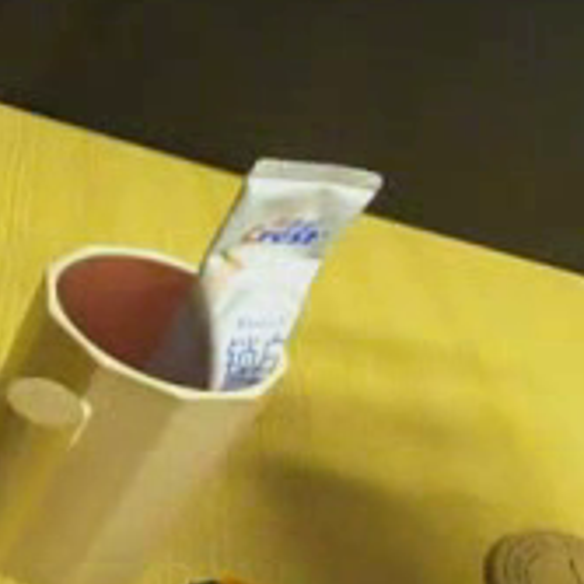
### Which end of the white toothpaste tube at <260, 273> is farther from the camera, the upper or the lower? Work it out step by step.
Ends: upper <318, 153>; lower <198, 392>
Axis, lower to upper (right, down, forward): [0.39, -0.84, -0.38]
Result: lower

